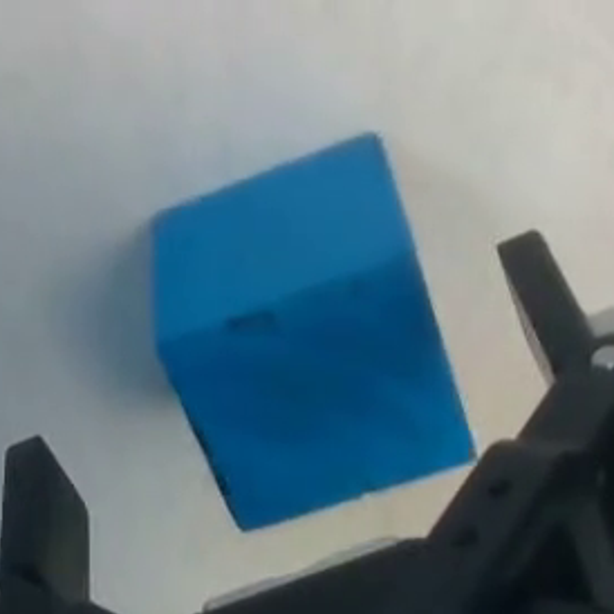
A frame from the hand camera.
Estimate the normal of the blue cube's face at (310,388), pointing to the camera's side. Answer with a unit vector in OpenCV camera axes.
(0.06, 0.50, -0.86)

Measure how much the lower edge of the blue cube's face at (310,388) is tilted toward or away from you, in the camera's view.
33 deg away from me.

